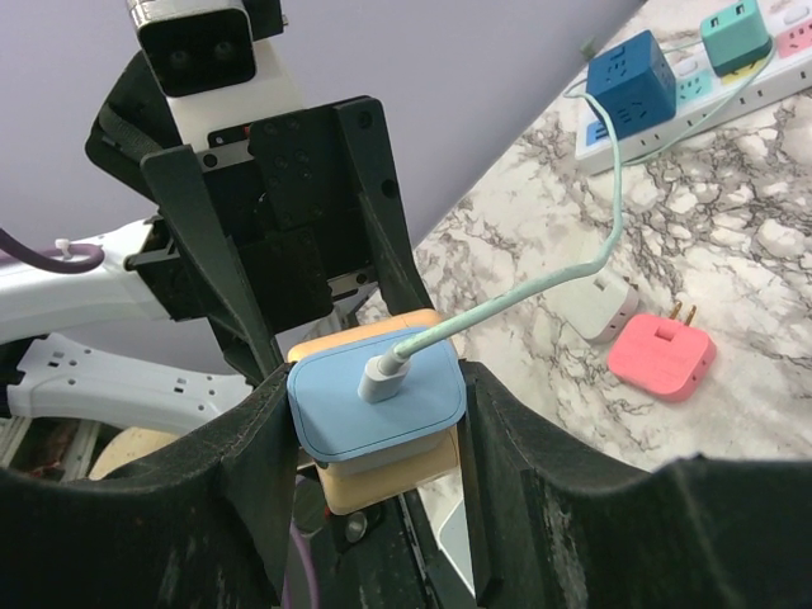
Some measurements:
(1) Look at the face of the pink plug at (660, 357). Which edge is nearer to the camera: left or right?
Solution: the right edge
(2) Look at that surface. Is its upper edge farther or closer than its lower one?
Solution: farther
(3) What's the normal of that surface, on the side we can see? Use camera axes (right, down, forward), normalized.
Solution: [-0.68, -0.49, -0.54]
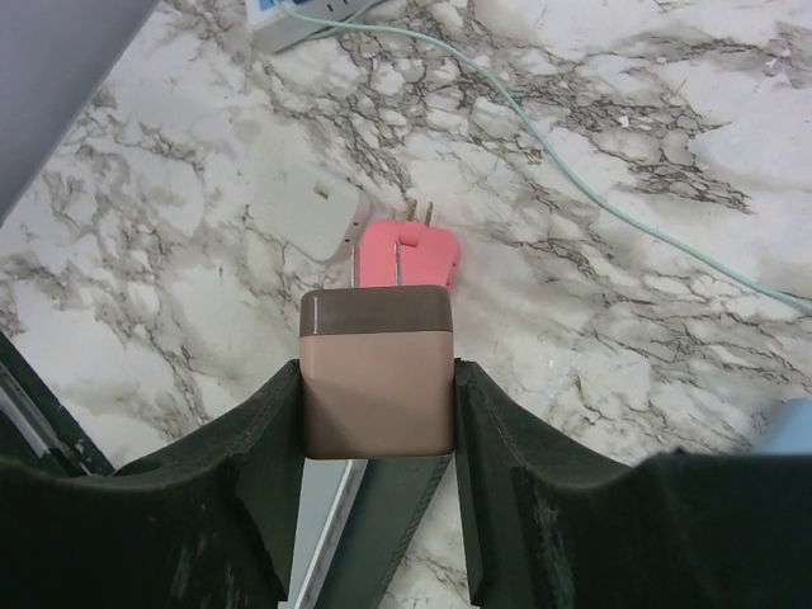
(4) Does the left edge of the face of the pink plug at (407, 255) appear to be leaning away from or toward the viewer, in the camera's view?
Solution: away from the viewer
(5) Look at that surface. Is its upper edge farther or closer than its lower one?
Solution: farther
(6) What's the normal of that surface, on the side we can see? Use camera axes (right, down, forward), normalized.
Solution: [-0.30, -0.26, -0.92]
